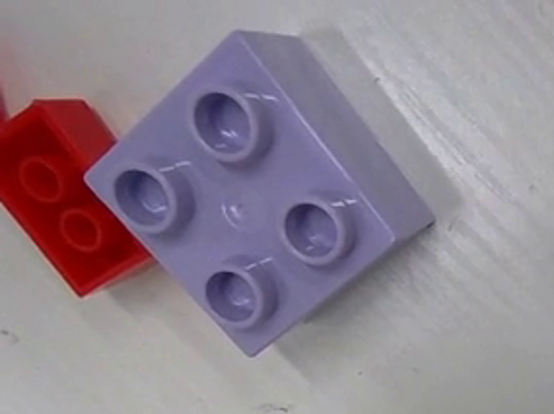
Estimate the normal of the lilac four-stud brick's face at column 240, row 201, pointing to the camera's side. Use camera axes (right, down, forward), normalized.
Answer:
[-0.41, 0.19, -0.89]
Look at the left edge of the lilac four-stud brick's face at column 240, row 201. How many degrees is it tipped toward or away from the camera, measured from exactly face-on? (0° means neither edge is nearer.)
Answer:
Away by 27 degrees.
